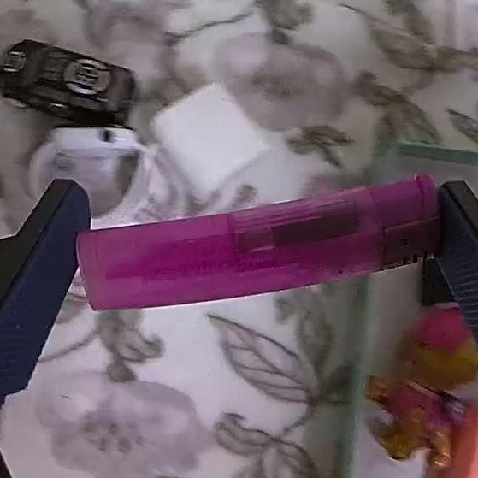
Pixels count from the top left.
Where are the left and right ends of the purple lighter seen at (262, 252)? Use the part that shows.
(79, 277) and (442, 210)

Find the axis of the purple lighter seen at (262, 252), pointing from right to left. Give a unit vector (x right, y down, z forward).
x=-0.98, y=0.18, z=0.06

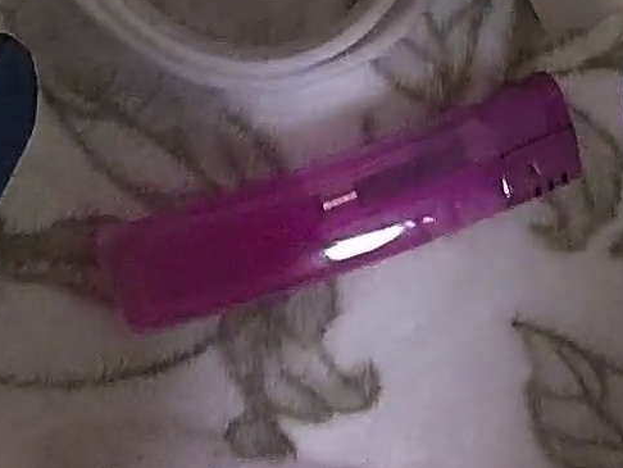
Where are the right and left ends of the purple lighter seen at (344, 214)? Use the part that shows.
(574, 121) and (106, 284)

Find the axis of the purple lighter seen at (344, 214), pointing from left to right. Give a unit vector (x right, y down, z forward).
x=0.94, y=-0.33, z=-0.08

